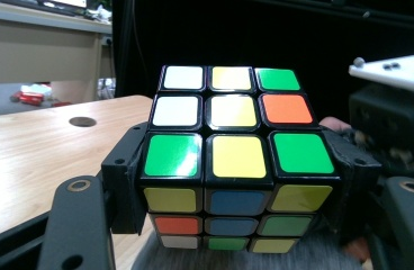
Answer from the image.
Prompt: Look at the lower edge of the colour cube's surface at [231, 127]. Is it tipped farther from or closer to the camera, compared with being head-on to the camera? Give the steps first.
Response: Normal (right, down, forward): (0.00, -0.64, -0.77)
Result: closer

